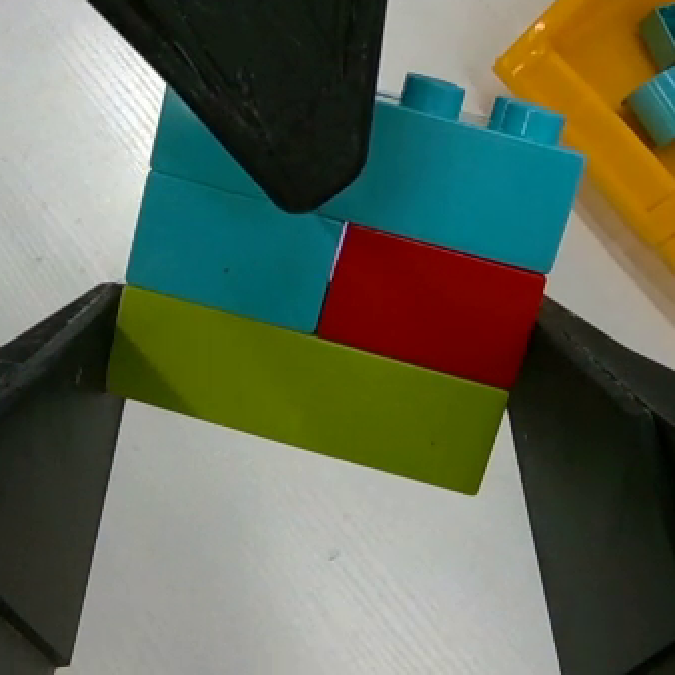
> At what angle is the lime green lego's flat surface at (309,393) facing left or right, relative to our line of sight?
Left by 6°.
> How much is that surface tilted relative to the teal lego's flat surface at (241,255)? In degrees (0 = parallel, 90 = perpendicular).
1°.
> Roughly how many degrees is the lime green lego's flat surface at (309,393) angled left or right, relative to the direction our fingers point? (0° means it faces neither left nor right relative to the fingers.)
Left by 6°.
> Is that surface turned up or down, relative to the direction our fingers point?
Up.
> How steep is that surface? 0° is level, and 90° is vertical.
32°.
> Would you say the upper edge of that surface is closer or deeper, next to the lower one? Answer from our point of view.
Closer.
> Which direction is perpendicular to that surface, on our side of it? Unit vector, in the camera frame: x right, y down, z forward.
x=-0.07, y=0.33, z=-0.94
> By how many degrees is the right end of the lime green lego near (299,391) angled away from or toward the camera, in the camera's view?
0°.
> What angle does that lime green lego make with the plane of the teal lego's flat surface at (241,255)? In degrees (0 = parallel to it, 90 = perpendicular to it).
1°.
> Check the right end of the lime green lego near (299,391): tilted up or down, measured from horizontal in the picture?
Down.
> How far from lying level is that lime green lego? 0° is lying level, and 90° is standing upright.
6°.
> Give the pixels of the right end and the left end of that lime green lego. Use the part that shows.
(493,451) and (109,332)
